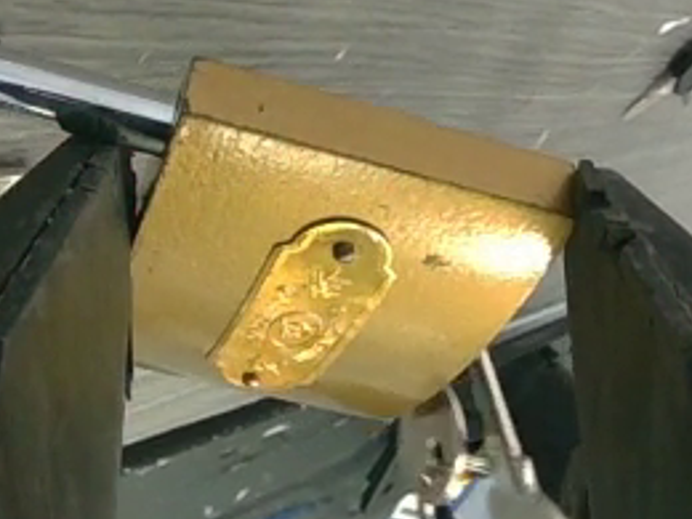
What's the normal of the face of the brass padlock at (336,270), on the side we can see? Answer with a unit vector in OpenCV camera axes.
[-0.01, 0.73, -0.68]
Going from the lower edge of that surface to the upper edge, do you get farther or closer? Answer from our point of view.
Closer
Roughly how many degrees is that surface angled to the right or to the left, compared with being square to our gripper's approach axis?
To the right by 1°
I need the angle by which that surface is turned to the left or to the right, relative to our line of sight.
To the left by 1°
